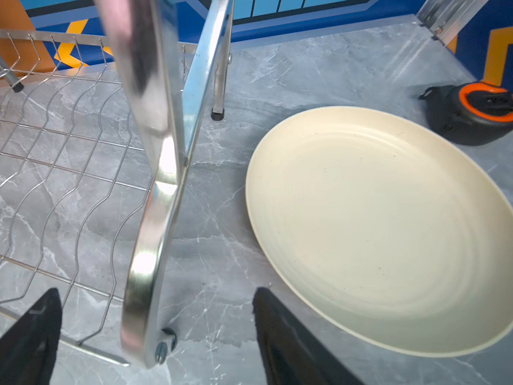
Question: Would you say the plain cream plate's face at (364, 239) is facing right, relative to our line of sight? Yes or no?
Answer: Yes

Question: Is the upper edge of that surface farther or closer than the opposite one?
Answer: Farther

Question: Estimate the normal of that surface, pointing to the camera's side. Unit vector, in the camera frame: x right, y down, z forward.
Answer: (0.21, -0.37, -0.90)

